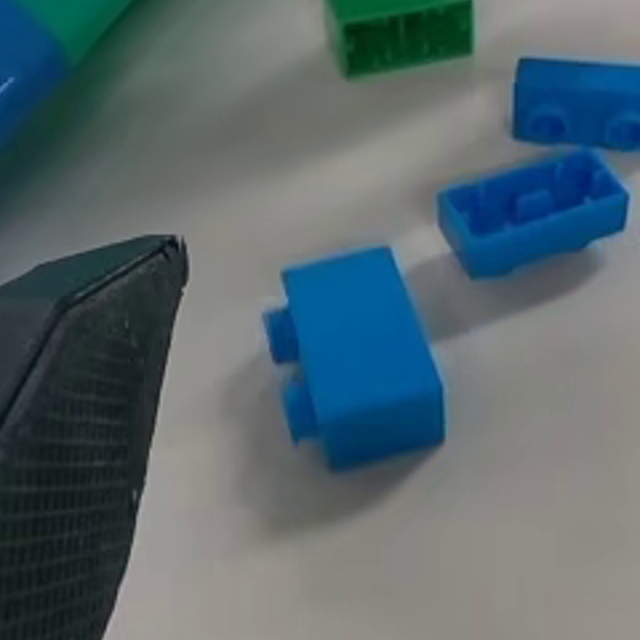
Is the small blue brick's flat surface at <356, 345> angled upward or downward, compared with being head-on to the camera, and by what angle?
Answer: 40° up
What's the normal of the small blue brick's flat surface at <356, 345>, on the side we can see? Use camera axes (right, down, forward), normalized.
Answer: [-0.13, -0.65, -0.75]
